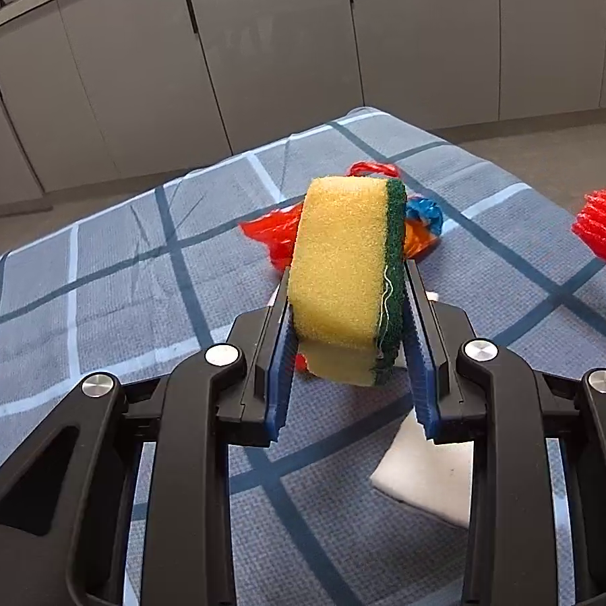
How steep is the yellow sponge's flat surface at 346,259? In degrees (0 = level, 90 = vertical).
19 degrees
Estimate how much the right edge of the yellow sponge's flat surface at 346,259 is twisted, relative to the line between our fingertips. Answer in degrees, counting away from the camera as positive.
-6
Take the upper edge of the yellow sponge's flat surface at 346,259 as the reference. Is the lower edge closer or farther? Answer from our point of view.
closer
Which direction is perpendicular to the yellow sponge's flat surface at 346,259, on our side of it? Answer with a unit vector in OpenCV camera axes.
x=-0.18, y=-0.32, z=-0.93
